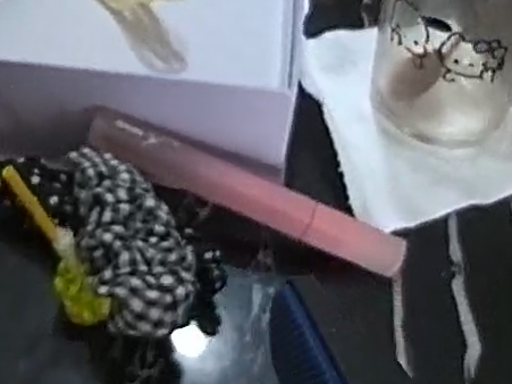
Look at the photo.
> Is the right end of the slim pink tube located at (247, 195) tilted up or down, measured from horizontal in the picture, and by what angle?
24° down
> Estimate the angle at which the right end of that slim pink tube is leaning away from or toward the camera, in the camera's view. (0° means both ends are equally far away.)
4° away
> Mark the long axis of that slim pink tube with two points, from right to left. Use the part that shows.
(403, 265) and (90, 124)
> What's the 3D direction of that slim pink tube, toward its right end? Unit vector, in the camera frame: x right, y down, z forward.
[0.91, 0.41, 0.07]
